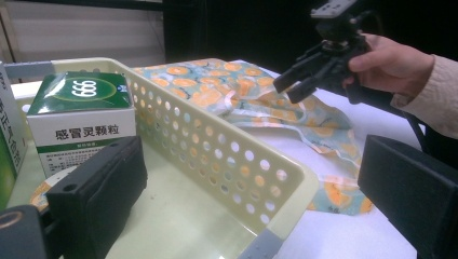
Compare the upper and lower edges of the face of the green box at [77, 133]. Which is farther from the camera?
the lower edge

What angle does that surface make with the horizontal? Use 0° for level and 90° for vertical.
88 deg

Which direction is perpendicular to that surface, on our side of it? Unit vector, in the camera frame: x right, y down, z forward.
[0.45, 0.50, -0.74]

